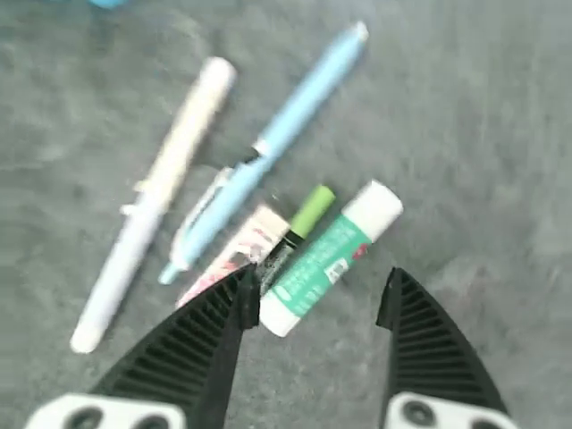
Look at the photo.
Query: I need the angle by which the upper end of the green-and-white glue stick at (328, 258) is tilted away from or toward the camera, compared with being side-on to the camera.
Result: 2° away
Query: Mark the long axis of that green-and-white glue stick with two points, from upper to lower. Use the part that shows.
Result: (390, 190) and (265, 326)
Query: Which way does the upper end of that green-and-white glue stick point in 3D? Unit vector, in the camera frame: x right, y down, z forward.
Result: (0.68, -0.73, 0.05)
